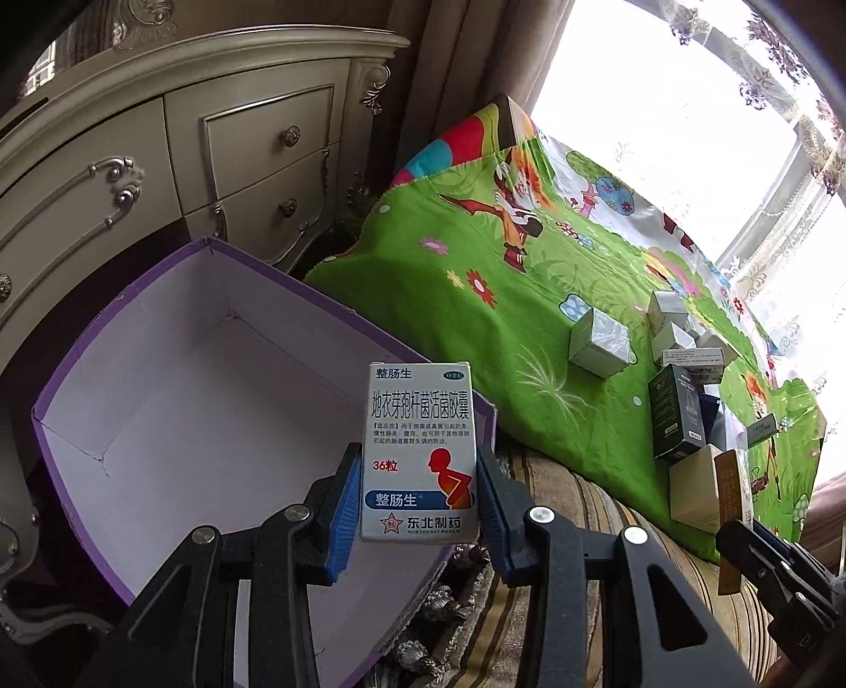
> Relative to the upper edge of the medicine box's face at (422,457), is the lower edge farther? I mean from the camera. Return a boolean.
false
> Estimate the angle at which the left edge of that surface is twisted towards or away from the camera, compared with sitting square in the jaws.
towards the camera by 1 degree
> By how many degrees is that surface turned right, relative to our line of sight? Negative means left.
3
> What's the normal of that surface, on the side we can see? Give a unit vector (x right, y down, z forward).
(0.04, -0.57, -0.82)
